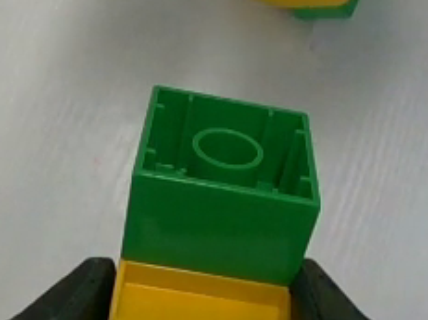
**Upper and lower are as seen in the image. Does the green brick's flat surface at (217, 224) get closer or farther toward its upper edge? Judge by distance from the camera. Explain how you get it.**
Normal (right, down, forward): [-0.05, 0.55, -0.83]
Result: Closer.

